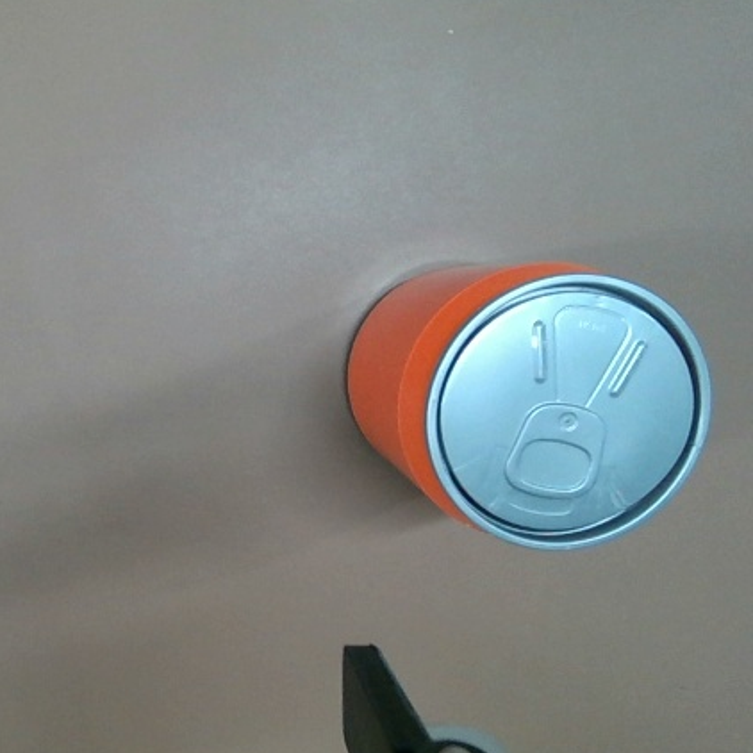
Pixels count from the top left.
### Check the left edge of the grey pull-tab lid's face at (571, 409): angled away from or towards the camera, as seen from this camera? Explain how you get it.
Normal (right, down, forward): (0.24, 0.15, -0.96)
Result: towards

